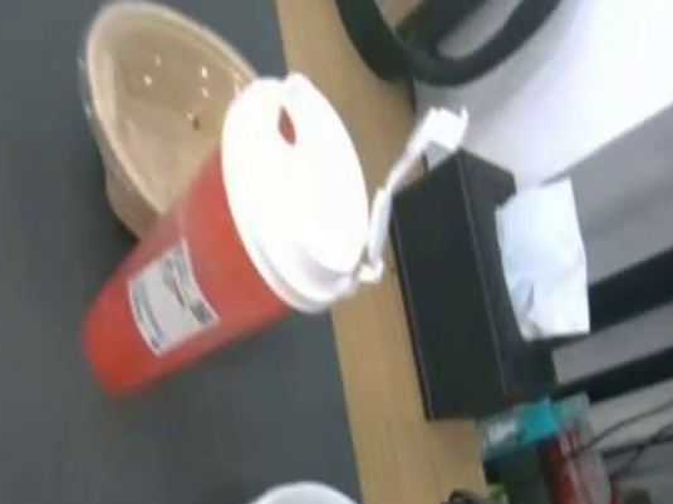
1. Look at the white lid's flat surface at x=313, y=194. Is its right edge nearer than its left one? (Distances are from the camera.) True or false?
False
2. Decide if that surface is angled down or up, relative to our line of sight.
Up
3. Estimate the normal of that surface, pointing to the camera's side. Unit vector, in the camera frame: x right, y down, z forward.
x=0.71, y=-0.35, z=-0.61
